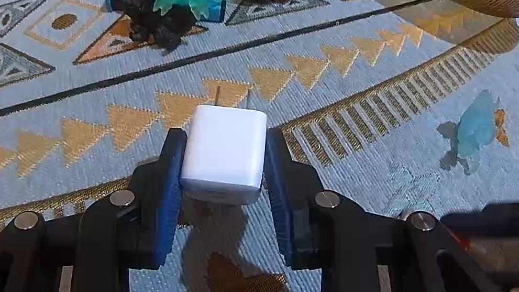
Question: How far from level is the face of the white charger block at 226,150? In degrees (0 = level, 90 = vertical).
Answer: 7 degrees

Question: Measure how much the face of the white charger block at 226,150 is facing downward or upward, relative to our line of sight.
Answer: 20 degrees upward

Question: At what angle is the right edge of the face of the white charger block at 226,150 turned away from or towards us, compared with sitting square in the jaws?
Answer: 2 degrees away from us

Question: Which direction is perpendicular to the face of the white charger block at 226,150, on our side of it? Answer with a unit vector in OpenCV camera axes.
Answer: x=0.15, y=-0.36, z=-0.92

